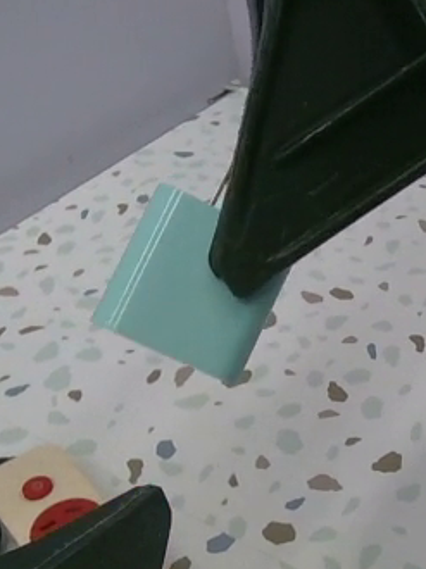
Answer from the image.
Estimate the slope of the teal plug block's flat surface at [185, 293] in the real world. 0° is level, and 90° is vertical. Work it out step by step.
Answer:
Normal (right, down, forward): [0.01, -0.01, -1.00]
Up: [-0.19, -0.79, -0.58]
Result: 54°
